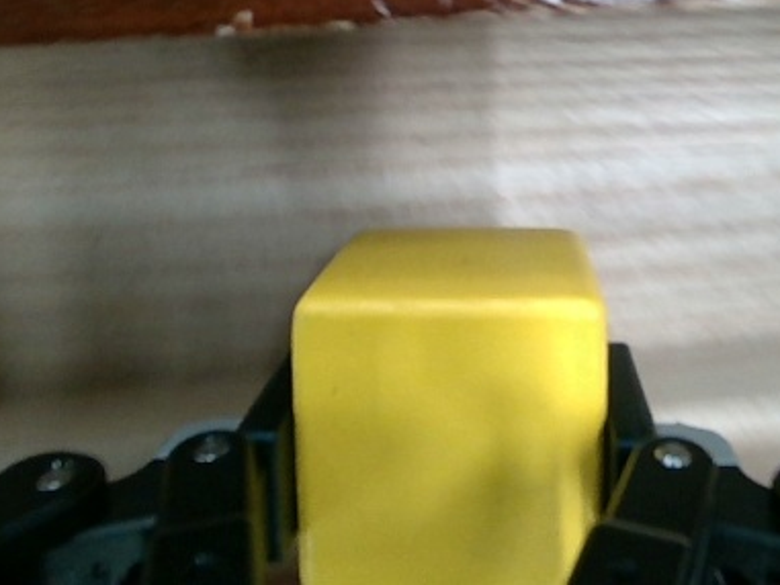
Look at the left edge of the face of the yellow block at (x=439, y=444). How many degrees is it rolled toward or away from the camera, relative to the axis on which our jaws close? away from the camera by 1 degree
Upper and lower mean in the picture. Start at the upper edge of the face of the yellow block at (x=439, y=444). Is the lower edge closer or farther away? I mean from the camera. farther away
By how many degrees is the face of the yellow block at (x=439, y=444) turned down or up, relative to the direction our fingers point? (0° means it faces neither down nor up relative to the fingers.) up by 6 degrees
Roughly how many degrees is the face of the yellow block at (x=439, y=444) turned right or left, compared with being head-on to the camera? left by 6 degrees
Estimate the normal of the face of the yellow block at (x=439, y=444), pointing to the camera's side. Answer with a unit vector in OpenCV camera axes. (-0.17, 0.25, -0.96)
